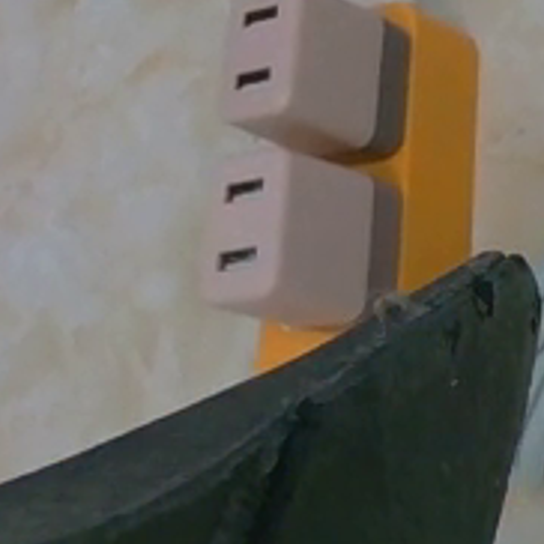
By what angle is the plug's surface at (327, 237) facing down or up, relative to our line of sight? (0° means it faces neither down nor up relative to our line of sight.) 10° up
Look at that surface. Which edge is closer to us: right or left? left
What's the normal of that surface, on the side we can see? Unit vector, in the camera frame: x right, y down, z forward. x=0.70, y=-0.10, z=-0.71
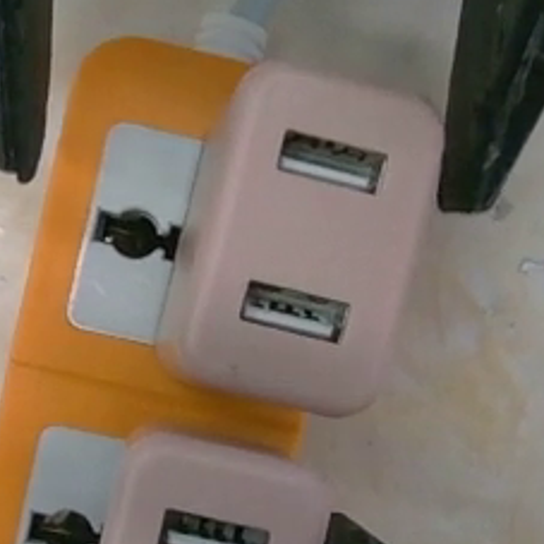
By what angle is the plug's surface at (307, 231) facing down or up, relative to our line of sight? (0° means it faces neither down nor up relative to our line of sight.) 7° up
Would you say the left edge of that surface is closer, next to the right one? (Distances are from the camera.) yes
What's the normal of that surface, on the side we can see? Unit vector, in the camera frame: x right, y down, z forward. x=0.11, y=-0.08, z=-0.99
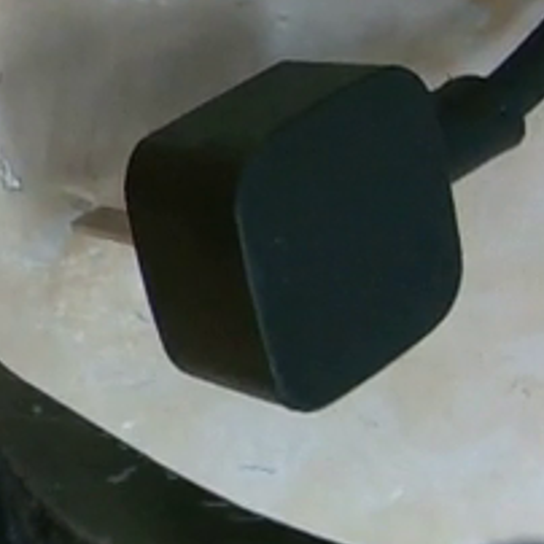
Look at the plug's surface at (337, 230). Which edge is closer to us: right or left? left
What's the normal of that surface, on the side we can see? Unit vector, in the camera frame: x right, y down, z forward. x=0.70, y=0.18, z=-0.69
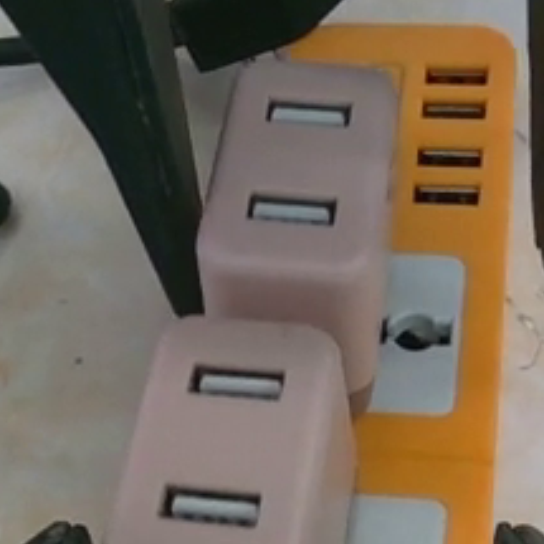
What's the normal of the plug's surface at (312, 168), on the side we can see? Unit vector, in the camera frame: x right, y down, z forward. x=-0.05, y=-0.64, z=-0.77
